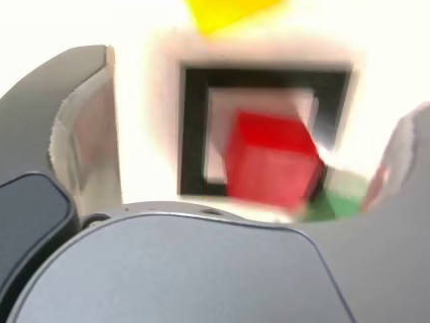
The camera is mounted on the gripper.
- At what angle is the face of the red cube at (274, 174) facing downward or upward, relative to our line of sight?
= 39° downward.
